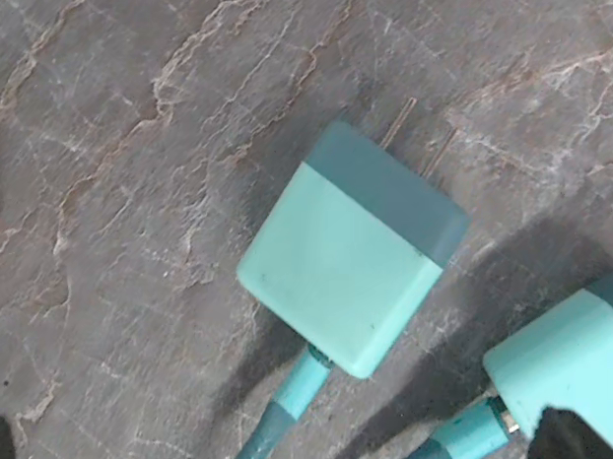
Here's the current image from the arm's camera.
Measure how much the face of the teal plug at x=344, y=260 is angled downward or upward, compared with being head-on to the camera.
downward by 9°

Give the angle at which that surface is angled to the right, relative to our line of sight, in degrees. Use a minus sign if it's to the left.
0

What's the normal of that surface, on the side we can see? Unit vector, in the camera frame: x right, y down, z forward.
[-0.06, 0.12, -0.99]

